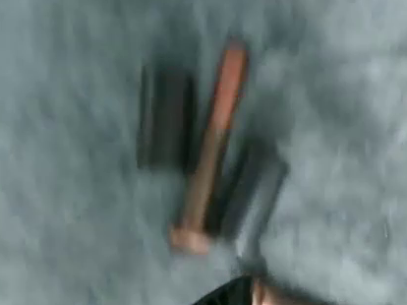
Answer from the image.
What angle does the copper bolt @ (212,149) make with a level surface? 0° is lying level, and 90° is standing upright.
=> 5 degrees
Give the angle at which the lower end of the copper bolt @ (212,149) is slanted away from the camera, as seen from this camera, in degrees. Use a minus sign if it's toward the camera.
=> -1
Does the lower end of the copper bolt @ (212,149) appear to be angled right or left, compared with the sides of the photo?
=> Left
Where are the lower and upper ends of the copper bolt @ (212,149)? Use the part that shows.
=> (185,251) and (239,42)
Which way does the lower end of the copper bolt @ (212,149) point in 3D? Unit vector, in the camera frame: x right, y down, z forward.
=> x=-0.26, y=0.97, z=-0.01
